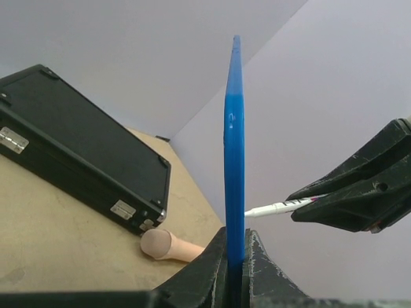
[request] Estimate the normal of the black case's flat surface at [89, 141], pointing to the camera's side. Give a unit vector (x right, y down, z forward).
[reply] (0.69, -0.67, -0.28)
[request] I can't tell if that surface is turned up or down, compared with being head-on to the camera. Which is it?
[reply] up
